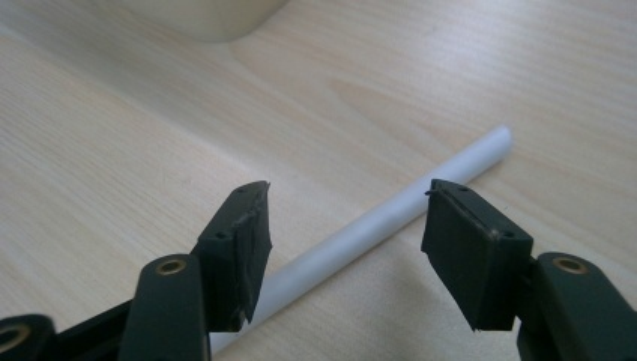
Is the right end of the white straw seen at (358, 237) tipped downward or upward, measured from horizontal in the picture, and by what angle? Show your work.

Ends: right (510, 131); left (207, 341)
Result: 35 deg upward

